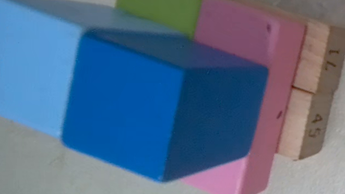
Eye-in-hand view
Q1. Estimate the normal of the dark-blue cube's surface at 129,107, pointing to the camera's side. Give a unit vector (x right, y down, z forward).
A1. x=-0.73, y=0.06, z=-0.68

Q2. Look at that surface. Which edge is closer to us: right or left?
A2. Right

